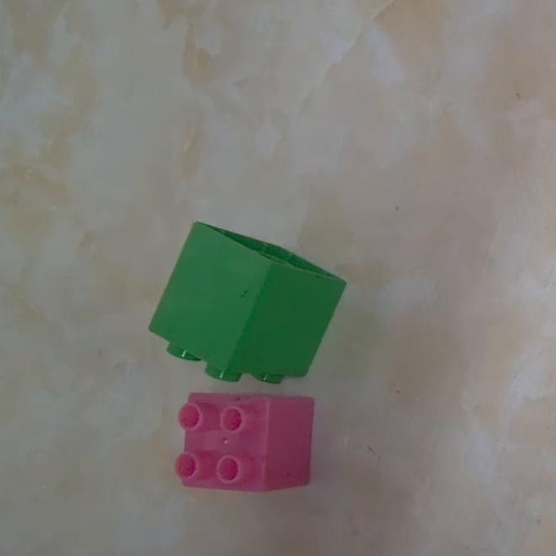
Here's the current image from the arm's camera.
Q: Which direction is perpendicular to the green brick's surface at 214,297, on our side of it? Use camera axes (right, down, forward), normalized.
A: [-0.67, -0.16, -0.73]
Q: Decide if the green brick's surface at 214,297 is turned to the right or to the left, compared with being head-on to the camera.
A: Left
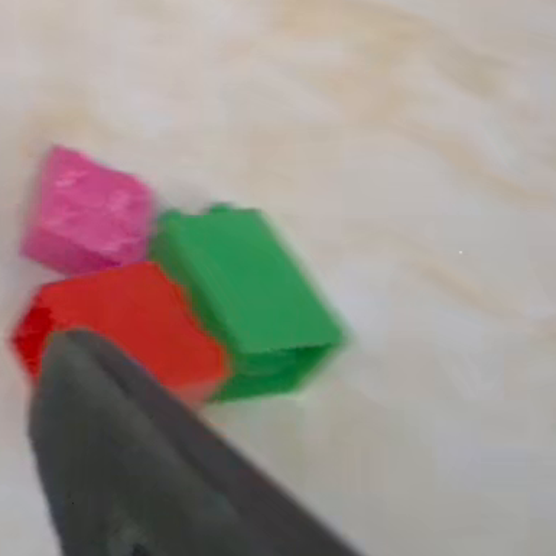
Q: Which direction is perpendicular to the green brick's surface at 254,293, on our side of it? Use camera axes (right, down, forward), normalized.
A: [0.41, -0.52, -0.74]
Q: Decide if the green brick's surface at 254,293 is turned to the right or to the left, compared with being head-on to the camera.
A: Right
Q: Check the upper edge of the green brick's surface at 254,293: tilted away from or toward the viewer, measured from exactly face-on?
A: Away
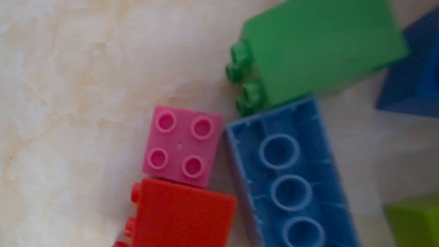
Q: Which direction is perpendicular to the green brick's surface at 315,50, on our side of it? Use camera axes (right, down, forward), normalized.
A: [0.09, -0.18, -0.98]
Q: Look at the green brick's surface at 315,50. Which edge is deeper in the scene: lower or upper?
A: Upper
